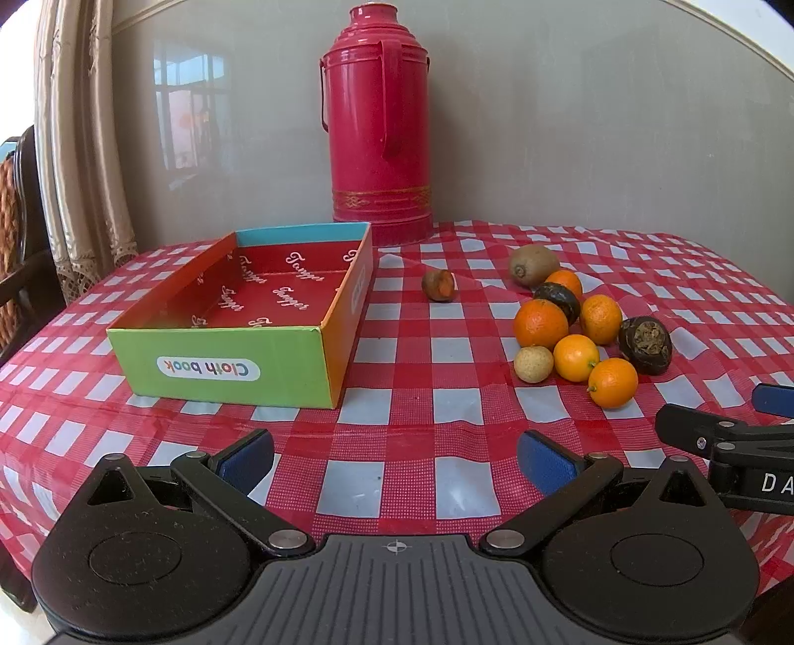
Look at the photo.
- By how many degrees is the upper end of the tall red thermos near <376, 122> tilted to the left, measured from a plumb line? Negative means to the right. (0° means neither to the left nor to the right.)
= 2
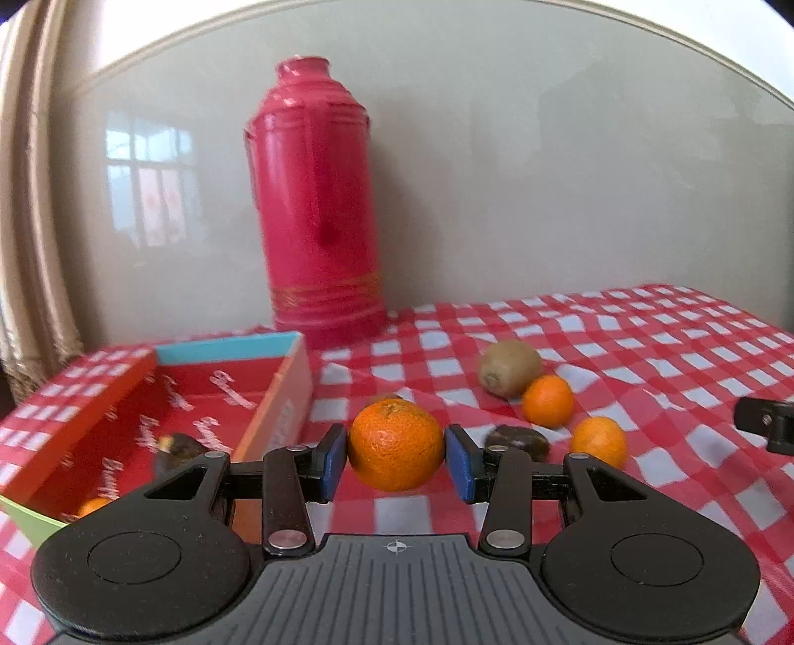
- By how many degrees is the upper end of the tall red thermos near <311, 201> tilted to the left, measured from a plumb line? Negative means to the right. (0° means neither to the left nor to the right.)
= -1
